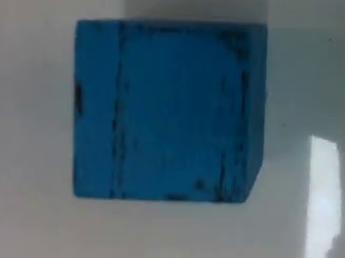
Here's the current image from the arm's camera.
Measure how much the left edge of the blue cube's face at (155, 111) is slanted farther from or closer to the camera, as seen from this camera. farther by 15°
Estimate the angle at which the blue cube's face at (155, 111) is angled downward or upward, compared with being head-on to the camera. down by 6°
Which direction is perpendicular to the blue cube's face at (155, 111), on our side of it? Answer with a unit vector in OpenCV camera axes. x=-0.24, y=0.13, z=-0.96
